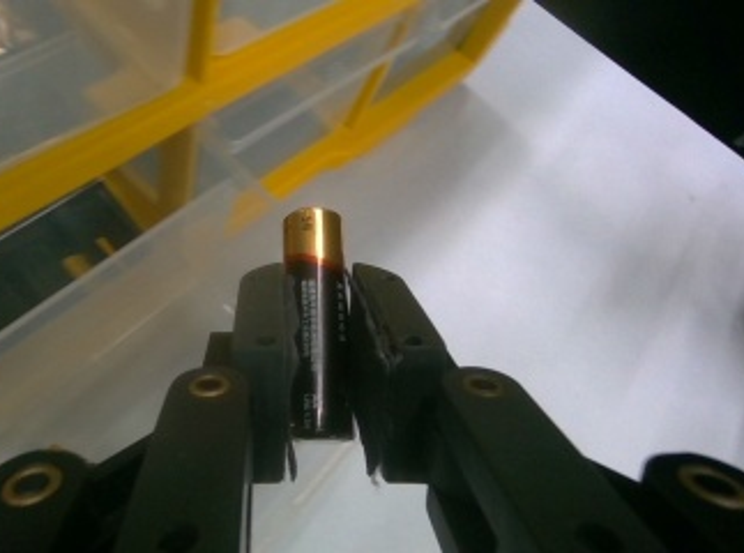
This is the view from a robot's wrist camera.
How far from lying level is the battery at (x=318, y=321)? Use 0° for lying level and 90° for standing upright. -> 12 degrees
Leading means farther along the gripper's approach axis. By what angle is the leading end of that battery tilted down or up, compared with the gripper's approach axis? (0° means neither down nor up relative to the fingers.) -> 60 degrees up
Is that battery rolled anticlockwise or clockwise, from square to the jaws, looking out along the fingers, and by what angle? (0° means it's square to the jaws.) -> 2 degrees anticlockwise
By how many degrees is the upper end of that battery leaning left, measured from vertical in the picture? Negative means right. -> 3
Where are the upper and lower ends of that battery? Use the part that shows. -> (x=313, y=207) and (x=324, y=439)
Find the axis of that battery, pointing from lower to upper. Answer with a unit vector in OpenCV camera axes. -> [-0.07, -0.98, 0.21]
